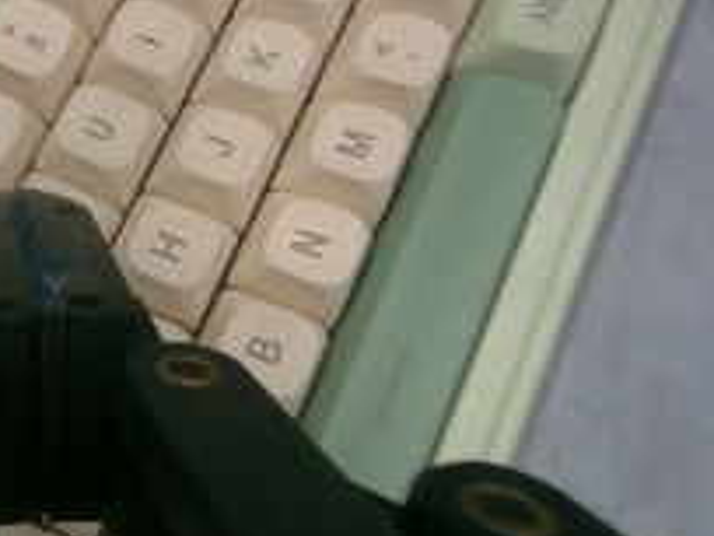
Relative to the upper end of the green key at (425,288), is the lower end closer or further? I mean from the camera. closer
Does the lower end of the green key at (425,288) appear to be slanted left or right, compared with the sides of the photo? left
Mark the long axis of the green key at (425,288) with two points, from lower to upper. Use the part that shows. (345,477) and (513,78)
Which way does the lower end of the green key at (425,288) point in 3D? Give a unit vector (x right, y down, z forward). [-0.33, 0.84, -0.44]
